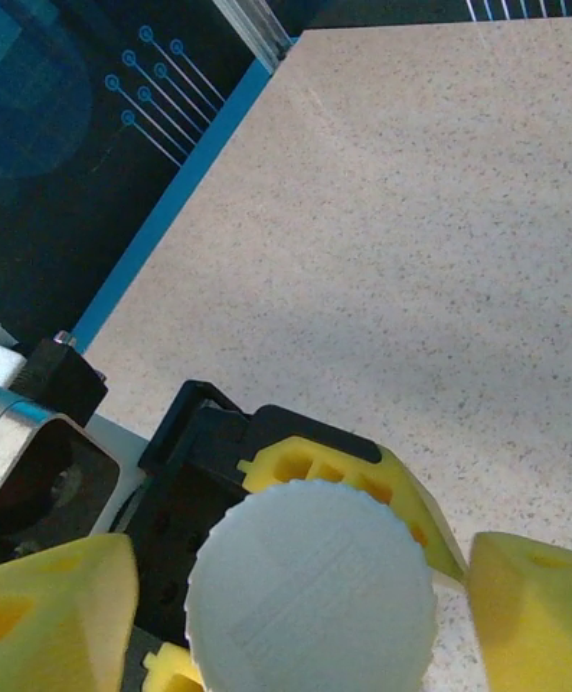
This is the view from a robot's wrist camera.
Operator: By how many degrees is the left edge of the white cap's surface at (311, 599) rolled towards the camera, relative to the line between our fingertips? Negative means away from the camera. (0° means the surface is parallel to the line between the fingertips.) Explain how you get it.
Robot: Normal (right, down, forward): (-0.06, -0.45, -0.89)
Line between the fingertips: (1.00, -0.01, -0.02)
Result: -2
